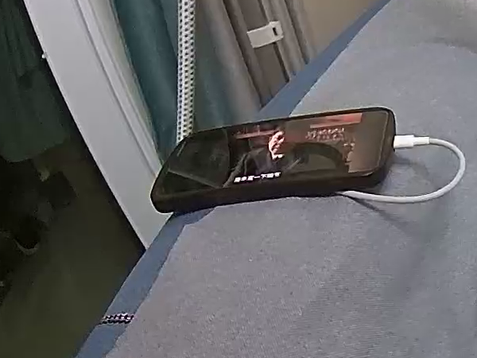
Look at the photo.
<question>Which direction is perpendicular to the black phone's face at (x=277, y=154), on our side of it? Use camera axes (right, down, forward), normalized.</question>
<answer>x=-0.31, y=-0.78, z=-0.54</answer>
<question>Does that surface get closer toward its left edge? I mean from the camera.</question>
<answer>No</answer>
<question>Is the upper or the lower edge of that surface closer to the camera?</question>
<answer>Lower</answer>
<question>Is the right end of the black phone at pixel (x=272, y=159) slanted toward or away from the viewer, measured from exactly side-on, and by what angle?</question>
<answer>17 deg toward</answer>
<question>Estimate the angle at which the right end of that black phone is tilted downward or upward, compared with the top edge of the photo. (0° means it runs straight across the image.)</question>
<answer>9 deg up</answer>
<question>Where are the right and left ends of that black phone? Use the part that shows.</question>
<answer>(x=396, y=142) and (x=149, y=182)</answer>
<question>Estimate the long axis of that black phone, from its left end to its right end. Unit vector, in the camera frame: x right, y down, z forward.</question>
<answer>x=0.93, y=-0.13, z=-0.34</answer>
